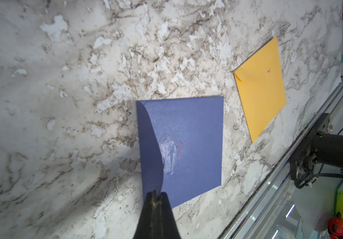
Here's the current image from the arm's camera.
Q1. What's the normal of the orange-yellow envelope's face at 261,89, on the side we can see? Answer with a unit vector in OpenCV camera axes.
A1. [0.55, 0.11, -0.83]

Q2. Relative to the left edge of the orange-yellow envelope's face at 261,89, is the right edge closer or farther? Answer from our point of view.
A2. farther

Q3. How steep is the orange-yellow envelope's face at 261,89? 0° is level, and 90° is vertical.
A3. 1°

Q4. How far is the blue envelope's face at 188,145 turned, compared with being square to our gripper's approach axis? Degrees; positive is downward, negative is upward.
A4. -20

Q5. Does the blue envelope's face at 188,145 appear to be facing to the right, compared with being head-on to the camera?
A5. yes

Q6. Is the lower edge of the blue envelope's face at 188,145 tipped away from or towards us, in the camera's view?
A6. away

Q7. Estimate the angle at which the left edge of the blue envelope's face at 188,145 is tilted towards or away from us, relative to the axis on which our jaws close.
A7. 26° towards

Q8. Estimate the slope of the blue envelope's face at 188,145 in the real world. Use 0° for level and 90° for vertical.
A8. 0°

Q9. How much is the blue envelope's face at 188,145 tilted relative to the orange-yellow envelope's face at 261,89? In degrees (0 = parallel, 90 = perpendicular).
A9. 1°

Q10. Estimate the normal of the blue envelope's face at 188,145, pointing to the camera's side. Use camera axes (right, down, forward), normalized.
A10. [0.56, 0.09, -0.82]

